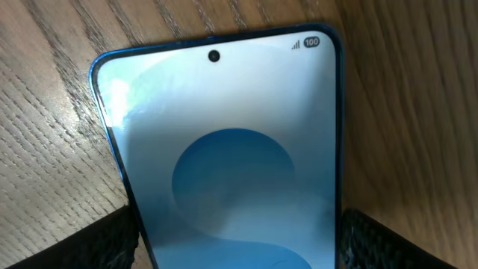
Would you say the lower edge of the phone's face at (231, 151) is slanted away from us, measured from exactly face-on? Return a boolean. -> true
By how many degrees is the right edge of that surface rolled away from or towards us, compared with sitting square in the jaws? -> away from us by 3 degrees
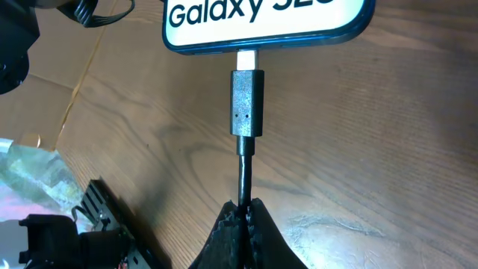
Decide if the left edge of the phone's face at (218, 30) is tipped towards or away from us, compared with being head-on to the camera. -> away from us
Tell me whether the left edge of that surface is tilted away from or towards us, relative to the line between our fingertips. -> away from us
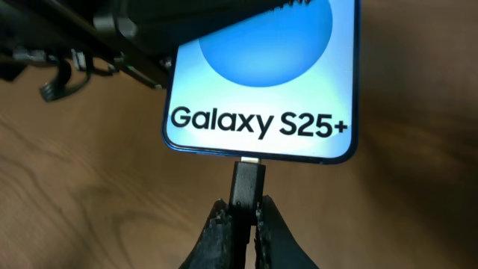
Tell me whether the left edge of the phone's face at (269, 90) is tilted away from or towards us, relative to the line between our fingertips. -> away from us
